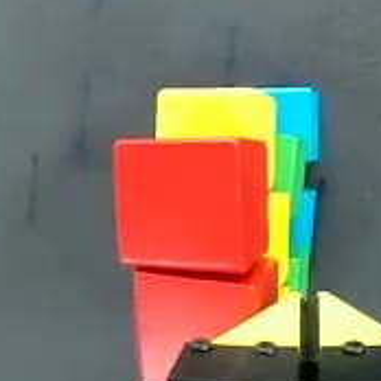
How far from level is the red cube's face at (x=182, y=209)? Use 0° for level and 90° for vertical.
2°
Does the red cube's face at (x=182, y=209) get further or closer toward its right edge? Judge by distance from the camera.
closer
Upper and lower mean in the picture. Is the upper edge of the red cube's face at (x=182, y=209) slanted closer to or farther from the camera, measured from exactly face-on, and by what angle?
8° closer
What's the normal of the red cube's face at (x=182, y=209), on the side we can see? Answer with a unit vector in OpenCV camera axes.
[-0.35, 0.09, -0.93]
